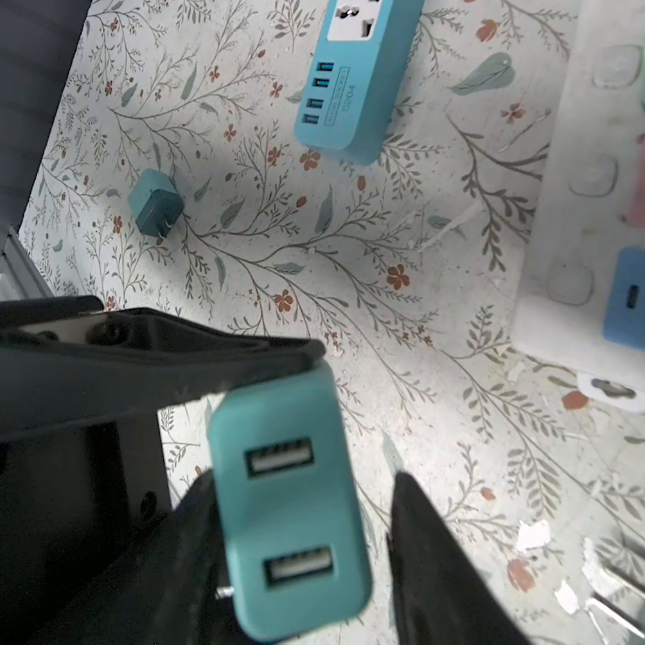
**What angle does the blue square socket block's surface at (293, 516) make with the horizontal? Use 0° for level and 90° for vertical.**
39 degrees.

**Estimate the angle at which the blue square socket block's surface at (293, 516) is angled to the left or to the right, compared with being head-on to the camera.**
0 degrees.

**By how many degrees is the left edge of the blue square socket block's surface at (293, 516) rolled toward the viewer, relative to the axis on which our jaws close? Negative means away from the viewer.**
0

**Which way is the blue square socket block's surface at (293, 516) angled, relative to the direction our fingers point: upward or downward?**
Up.

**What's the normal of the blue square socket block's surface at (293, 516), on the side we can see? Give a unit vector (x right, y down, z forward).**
[0.06, 0.04, -1.00]

